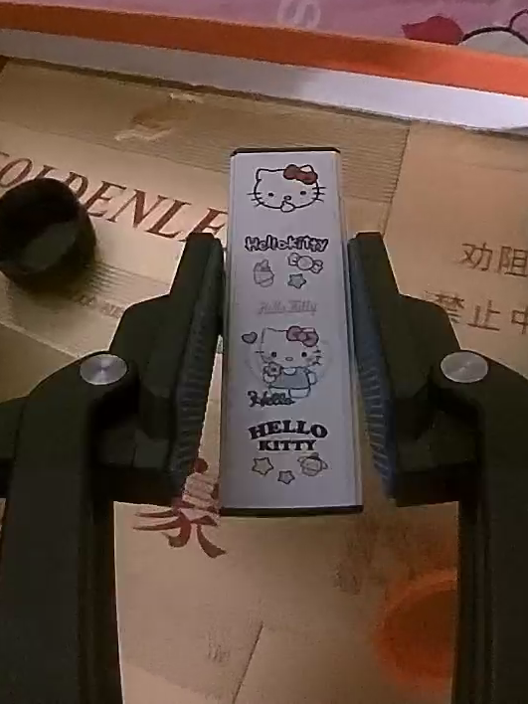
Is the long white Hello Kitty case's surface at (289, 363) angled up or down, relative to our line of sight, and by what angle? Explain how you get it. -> Normal (right, down, forward): [-0.07, -0.28, -0.96]
Result: 15° up
